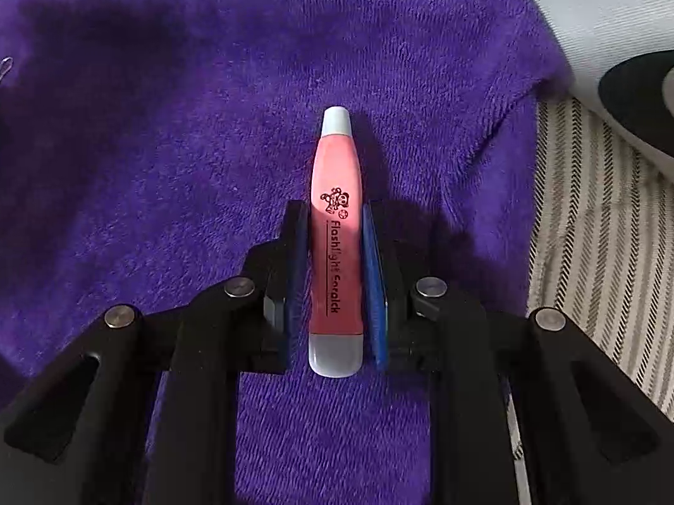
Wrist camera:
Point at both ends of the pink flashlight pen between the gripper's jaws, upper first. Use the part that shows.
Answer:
<336, 107> and <335, 377>
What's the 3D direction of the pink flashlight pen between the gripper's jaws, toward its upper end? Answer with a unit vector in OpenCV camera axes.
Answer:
x=0.00, y=-0.99, z=0.14
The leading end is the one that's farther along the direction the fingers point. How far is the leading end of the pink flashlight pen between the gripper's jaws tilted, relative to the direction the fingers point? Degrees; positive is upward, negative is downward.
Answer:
47
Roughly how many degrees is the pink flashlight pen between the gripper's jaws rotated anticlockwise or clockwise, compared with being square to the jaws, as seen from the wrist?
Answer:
0°.
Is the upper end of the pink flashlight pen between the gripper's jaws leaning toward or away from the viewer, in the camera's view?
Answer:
Away from the viewer.
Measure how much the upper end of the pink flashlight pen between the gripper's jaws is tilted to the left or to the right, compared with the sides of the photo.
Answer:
0°.
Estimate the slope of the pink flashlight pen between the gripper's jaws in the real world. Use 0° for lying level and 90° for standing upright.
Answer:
1°.
